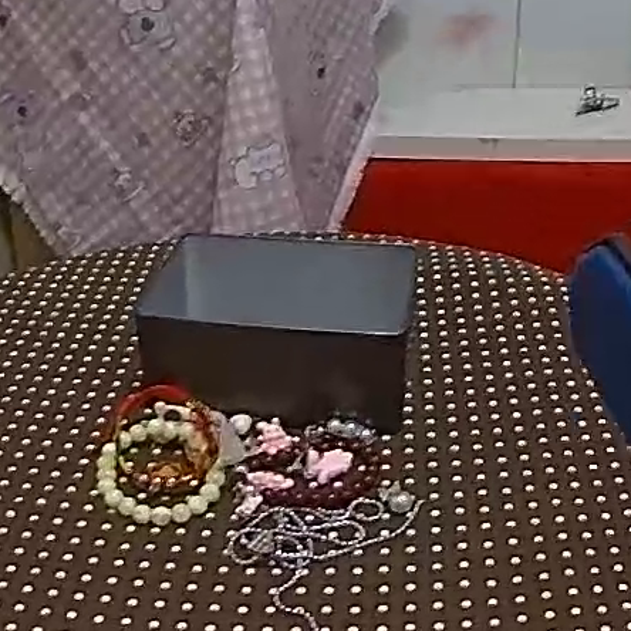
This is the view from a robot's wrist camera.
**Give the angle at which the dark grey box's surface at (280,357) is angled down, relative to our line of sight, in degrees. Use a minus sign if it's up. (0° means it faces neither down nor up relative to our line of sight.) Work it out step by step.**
Normal (right, down, forward): [-0.20, 0.53, -0.82]
Result: 36

